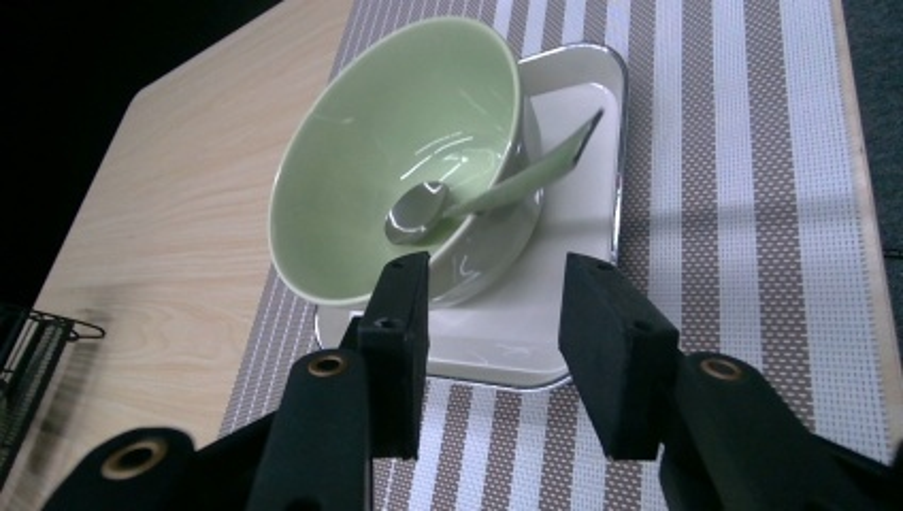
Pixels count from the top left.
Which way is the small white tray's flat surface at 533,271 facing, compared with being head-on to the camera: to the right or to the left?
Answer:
To the left.
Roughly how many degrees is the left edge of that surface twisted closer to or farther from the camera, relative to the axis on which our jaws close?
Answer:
34 deg farther from the camera.
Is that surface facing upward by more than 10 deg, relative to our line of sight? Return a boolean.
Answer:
True
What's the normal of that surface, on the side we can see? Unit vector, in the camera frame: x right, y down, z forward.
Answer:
x=-0.55, y=-0.36, z=-0.76
